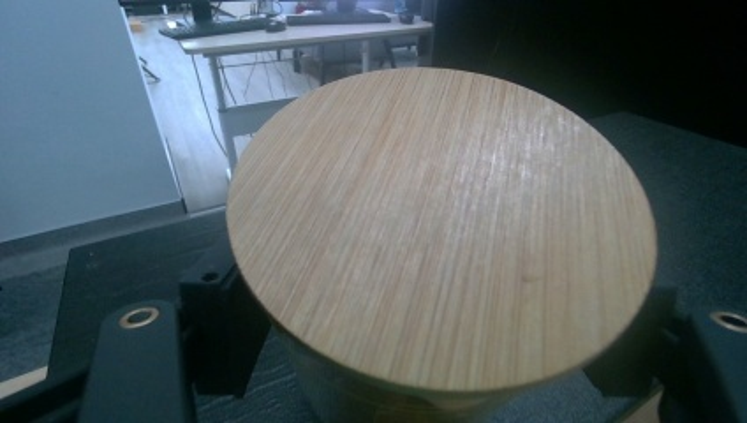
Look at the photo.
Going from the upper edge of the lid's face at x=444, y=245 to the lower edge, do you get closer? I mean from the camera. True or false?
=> True
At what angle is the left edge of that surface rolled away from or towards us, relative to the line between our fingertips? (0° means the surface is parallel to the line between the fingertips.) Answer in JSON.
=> {"direction": "towards", "degrees": 1}
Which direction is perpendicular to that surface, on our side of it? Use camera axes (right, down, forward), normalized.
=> [0.02, -0.65, -0.76]
